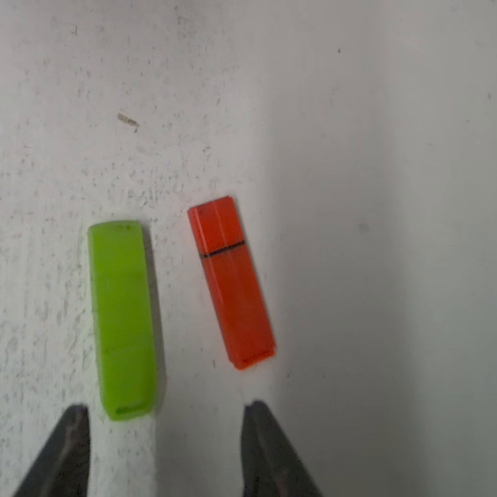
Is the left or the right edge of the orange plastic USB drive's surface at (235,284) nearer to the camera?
Left
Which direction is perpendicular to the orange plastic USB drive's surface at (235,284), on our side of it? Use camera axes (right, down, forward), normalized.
[0.42, -0.02, -0.91]
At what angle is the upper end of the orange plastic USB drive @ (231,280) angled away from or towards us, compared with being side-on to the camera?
10° towards
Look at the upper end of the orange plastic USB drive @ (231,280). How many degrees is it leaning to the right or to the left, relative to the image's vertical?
15° left
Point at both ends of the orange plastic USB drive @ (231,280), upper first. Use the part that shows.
(210,201) and (255,367)
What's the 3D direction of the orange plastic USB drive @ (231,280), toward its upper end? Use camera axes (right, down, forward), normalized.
[-0.27, -0.96, -0.11]
